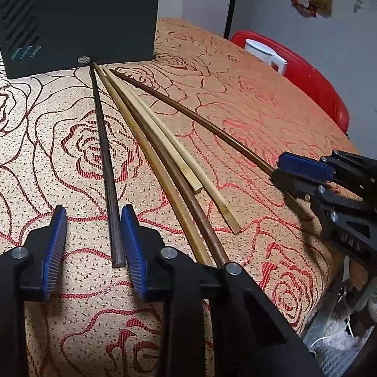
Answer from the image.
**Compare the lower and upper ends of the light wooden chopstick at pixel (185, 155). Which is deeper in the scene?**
upper

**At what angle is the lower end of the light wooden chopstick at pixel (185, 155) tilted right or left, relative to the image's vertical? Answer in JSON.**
{"direction": "right", "degrees": 39}

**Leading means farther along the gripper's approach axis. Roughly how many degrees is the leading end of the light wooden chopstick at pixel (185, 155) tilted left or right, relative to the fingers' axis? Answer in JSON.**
{"direction": "left", "degrees": 22}

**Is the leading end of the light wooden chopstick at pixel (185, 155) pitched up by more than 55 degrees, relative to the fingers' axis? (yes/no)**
no

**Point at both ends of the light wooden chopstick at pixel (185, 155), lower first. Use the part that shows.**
(240, 231) and (123, 84)

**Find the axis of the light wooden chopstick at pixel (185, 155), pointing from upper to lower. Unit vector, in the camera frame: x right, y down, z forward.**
[0.55, 0.76, -0.34]

